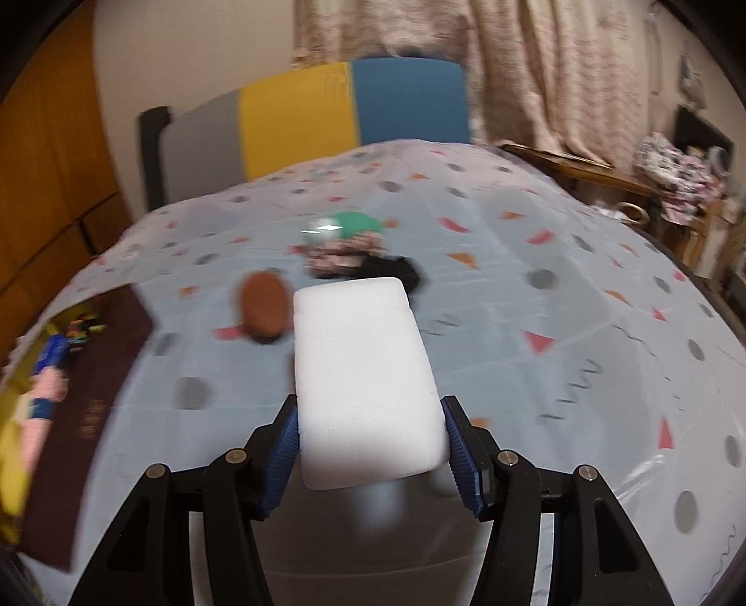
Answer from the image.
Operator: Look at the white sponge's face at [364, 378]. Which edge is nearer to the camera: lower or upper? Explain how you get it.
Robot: Normal (right, down, forward): [0.01, -0.65, -0.76]
Result: lower
